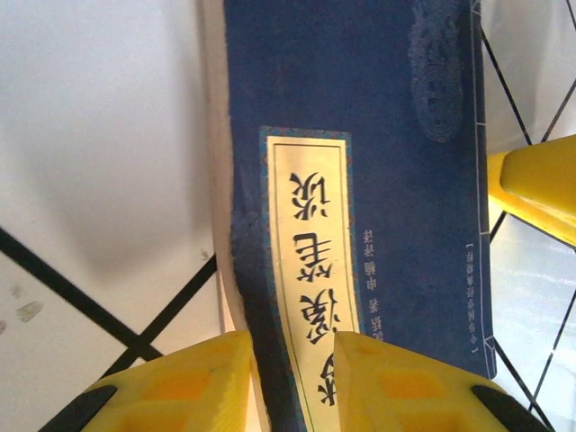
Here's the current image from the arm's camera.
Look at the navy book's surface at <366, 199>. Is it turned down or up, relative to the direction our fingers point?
Up.
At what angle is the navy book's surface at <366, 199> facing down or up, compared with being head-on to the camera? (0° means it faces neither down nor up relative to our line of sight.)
Up by 3°.
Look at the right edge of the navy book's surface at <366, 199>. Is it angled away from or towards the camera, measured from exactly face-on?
Away from the camera.
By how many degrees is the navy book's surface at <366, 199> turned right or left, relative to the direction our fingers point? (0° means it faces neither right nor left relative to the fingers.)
Right by 35°.
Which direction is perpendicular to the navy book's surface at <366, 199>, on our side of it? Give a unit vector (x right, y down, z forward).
[0.53, -0.01, -0.85]
